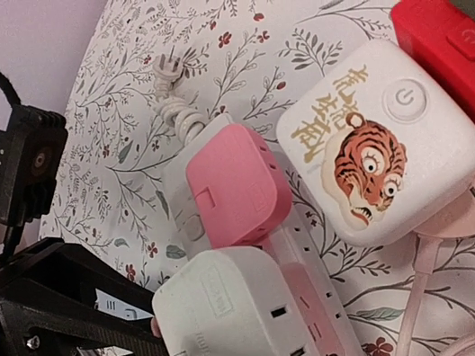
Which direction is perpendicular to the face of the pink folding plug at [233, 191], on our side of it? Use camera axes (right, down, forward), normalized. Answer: x=-0.61, y=-0.17, z=-0.77
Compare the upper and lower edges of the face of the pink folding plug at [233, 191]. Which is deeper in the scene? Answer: upper
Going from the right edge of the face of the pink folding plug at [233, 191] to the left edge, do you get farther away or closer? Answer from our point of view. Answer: farther away
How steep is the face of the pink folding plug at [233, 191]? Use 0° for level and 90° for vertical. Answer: 1°
